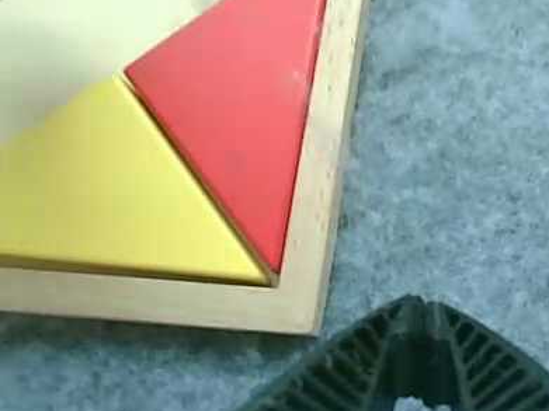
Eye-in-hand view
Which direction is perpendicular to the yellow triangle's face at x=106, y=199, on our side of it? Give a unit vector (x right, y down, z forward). [-0.31, -0.26, -0.92]
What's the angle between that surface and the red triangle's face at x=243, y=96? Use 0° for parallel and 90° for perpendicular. 1 deg.
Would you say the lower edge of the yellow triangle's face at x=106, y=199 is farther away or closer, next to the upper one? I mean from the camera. Closer.
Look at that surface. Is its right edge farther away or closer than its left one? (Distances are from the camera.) Closer.
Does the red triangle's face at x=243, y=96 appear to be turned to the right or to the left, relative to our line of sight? To the left.
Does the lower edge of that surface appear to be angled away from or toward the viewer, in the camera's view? Toward the viewer.
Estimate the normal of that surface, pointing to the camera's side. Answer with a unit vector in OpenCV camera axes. [-0.29, -0.27, -0.92]
